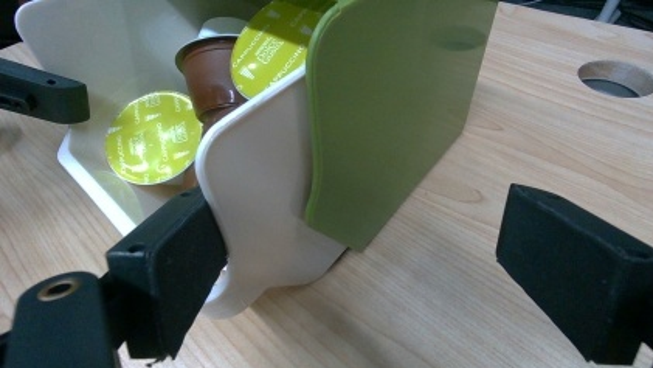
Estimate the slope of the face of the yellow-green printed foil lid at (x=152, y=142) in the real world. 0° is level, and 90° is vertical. 21 deg
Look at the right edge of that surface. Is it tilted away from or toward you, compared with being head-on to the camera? toward
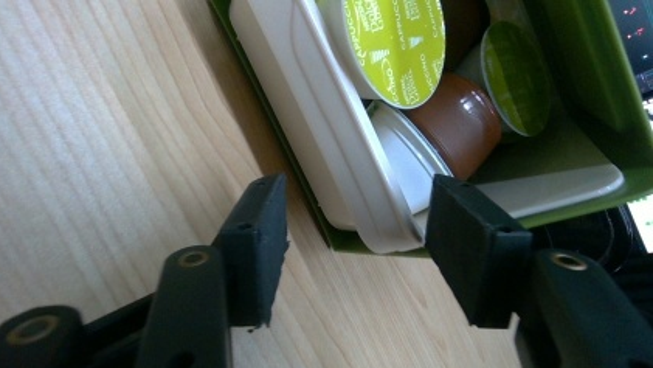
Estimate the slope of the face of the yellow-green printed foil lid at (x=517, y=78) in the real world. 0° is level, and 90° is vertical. 27 deg
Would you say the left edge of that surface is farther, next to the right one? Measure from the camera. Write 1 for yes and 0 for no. 0
